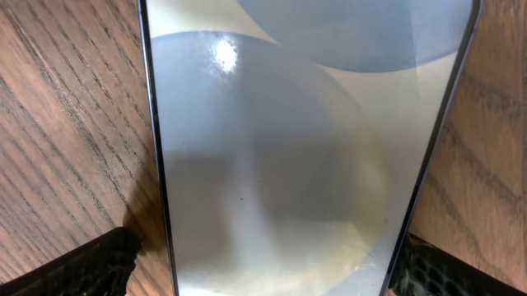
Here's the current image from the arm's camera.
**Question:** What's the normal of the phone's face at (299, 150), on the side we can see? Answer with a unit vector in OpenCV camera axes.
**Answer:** (-0.01, 0.39, -0.92)

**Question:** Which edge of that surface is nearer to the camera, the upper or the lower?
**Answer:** the upper edge

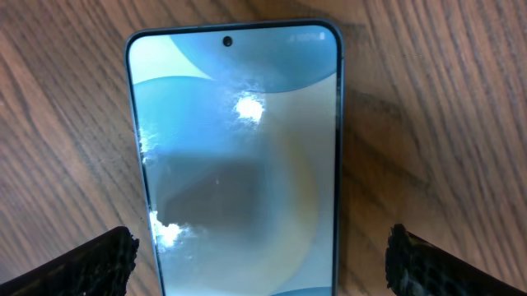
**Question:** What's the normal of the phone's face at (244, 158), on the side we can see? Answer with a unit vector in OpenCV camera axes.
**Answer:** (-0.09, 0.23, -0.97)

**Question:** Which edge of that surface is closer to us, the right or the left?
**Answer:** the right edge

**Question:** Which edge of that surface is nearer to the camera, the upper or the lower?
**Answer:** the upper edge

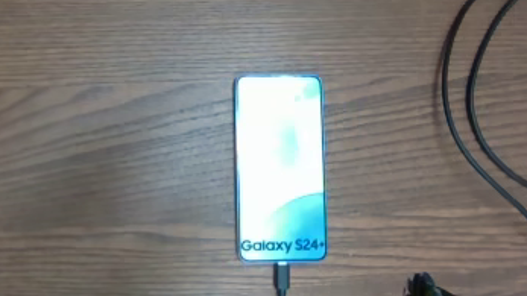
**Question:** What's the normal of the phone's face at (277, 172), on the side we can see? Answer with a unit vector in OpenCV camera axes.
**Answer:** (0.22, -0.06, -0.97)

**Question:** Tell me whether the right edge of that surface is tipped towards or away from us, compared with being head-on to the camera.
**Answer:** away from us

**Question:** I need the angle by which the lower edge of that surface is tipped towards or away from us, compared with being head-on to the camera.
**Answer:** 1 degree towards us

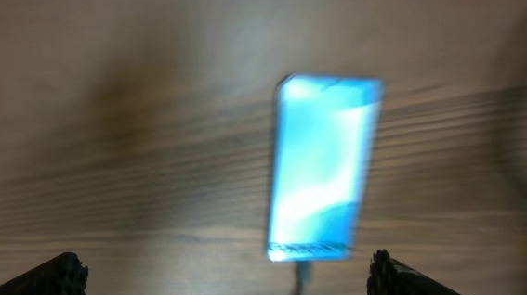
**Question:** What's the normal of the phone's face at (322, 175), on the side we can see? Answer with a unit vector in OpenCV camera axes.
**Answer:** (0.21, 0.26, -0.94)

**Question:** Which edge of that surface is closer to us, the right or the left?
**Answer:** the left edge

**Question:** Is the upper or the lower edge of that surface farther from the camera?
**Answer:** the lower edge

